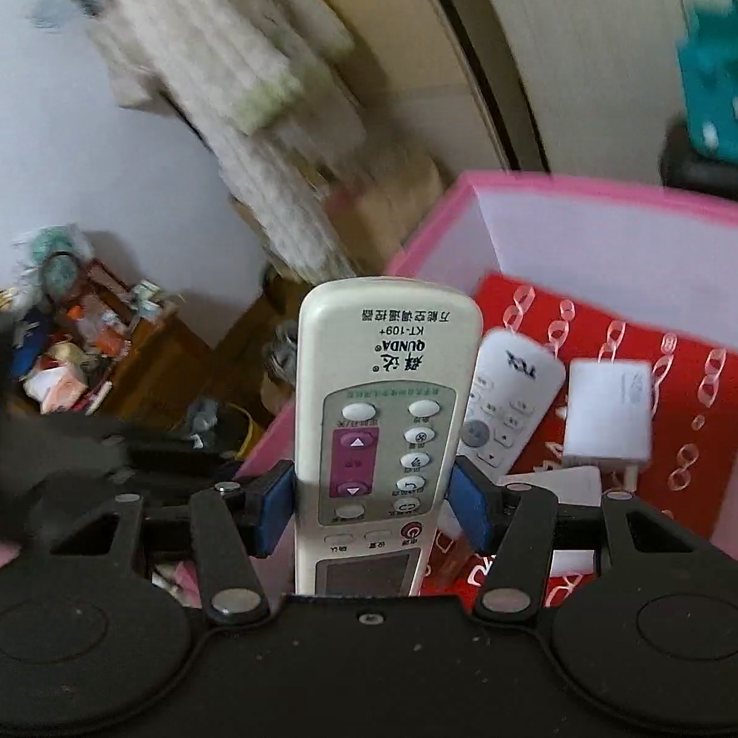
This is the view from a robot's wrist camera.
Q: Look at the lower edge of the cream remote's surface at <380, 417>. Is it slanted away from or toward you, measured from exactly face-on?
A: away
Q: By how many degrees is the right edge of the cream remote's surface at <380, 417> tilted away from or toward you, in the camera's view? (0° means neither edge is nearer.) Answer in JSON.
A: {"direction": "away", "degrees": 14}
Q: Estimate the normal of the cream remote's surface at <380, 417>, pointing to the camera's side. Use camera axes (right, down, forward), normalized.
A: x=0.19, y=0.41, z=-0.89
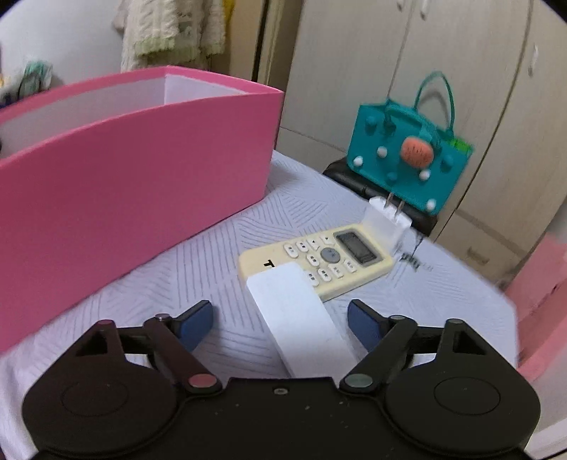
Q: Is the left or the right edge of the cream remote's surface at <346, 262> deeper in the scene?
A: the right edge
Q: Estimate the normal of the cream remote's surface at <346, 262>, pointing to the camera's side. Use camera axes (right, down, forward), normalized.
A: x=0.20, y=-0.74, z=-0.64
